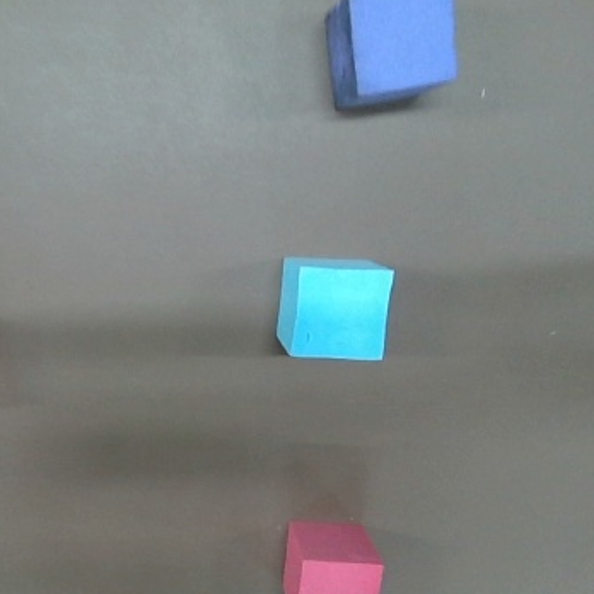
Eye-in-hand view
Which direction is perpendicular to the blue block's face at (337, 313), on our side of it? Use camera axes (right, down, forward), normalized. (0.19, 0.16, -0.97)
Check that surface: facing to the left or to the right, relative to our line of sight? Right.
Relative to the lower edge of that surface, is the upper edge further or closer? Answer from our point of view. Closer.
